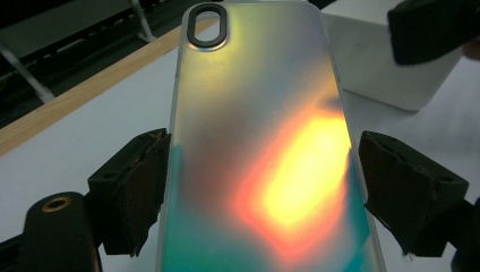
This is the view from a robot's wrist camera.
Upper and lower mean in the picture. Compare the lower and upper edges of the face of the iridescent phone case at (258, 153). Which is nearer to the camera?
The lower edge
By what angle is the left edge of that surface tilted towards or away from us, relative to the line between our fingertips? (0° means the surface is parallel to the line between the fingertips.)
Towards us by 1 deg
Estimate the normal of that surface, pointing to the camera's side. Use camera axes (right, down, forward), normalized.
(0.02, -0.41, -0.91)
